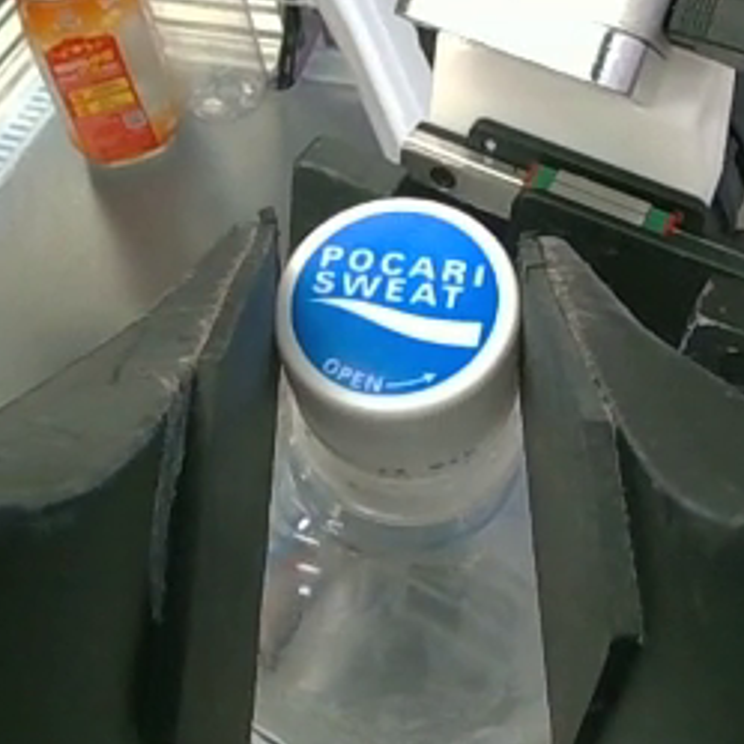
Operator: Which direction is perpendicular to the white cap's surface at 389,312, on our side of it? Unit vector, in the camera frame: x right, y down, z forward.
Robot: [-0.07, -0.40, -0.91]
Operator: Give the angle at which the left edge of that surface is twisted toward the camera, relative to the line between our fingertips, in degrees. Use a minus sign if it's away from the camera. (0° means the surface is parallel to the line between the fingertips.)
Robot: -2
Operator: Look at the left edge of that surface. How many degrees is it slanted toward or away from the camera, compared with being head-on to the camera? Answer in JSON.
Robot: {"direction": "away", "degrees": 4}
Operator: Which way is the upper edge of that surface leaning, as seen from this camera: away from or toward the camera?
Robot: Away
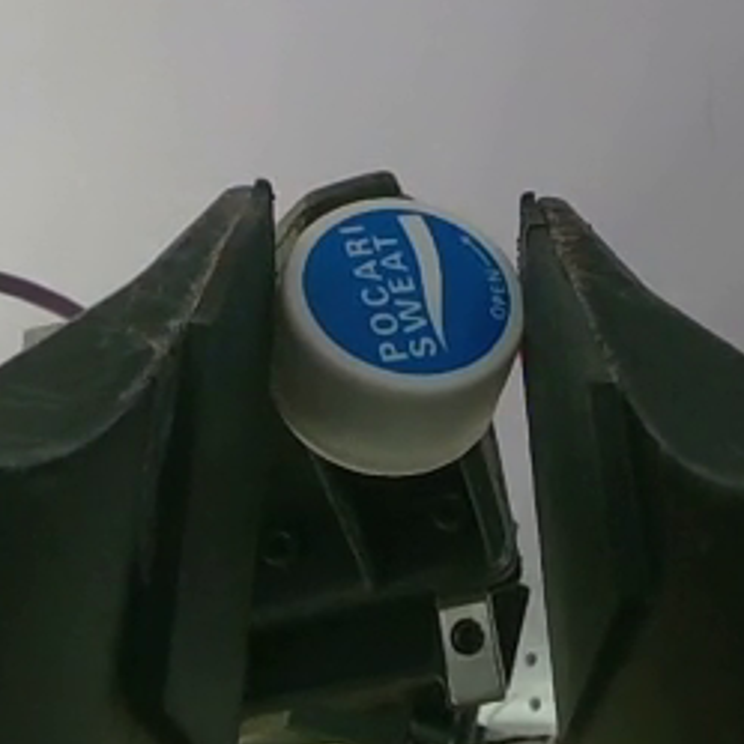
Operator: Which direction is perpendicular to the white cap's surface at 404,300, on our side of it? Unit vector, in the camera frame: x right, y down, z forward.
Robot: [0.08, -0.54, -0.84]
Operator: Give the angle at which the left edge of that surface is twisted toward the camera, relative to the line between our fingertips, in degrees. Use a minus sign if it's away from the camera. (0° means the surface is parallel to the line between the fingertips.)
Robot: 6
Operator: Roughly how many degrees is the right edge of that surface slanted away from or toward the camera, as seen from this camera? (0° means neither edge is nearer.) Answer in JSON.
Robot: {"direction": "away", "degrees": 7}
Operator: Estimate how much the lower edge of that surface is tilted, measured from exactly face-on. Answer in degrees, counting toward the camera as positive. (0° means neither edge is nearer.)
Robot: 36
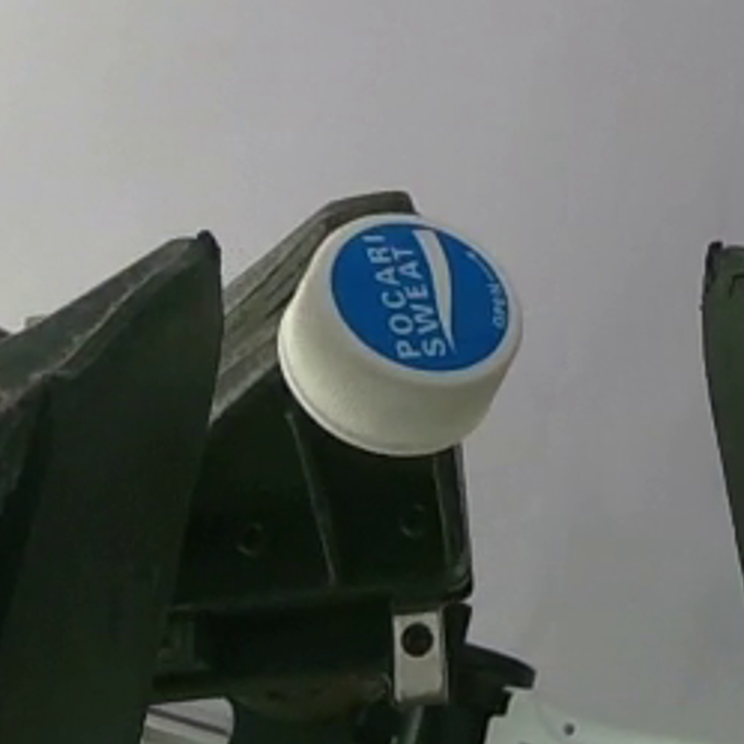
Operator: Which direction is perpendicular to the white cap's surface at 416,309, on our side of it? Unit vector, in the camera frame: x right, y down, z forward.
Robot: [0.20, -0.56, -0.80]
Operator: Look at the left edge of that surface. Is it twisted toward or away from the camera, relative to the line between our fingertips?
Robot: Toward
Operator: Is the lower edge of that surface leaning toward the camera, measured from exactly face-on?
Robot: Yes
